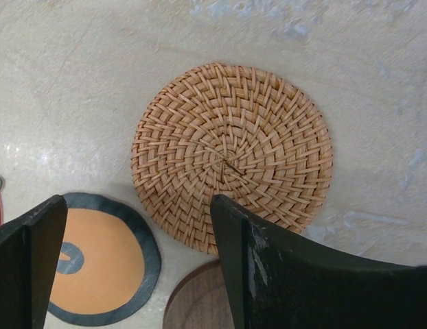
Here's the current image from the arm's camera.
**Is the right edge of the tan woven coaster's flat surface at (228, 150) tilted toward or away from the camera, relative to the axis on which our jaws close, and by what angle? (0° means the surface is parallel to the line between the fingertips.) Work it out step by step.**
Normal (right, down, forward): (-0.01, 0.03, -1.00)
Line between the fingertips: (0.97, 0.00, 0.23)
Result: 14 degrees toward

